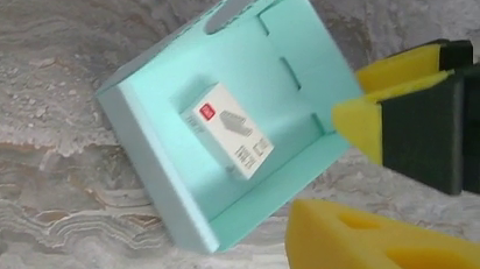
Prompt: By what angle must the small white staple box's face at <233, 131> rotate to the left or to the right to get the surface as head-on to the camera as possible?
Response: turn it left by 35°

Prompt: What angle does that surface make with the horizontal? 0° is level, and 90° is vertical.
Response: 3°

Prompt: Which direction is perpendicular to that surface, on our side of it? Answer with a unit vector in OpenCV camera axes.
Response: (0.57, -0.14, -0.81)

